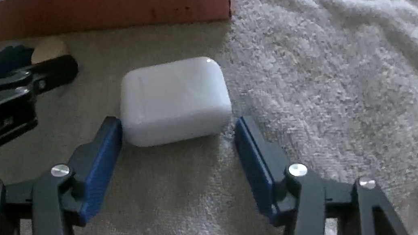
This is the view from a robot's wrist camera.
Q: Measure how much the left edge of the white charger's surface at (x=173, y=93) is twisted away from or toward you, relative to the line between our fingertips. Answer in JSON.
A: {"direction": "away", "degrees": 9}
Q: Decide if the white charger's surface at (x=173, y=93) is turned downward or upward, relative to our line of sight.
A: Up
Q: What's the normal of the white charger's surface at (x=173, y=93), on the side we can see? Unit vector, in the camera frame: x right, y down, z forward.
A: (-0.04, -0.40, -0.91)
